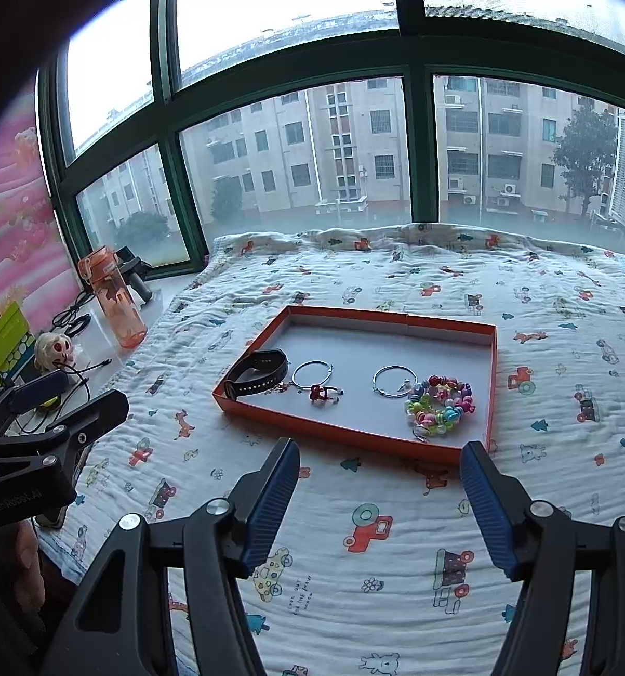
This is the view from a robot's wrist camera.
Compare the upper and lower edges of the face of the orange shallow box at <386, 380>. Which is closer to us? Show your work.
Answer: Normal (right, down, forward): [-0.21, -0.79, -0.57]
Result: the lower edge
